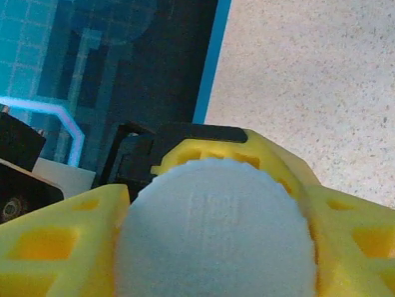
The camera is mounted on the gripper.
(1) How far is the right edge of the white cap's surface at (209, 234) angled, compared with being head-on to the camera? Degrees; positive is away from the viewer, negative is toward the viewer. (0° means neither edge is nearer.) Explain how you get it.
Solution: Normal (right, down, forward): [-0.07, -0.38, -0.92]
Result: -2
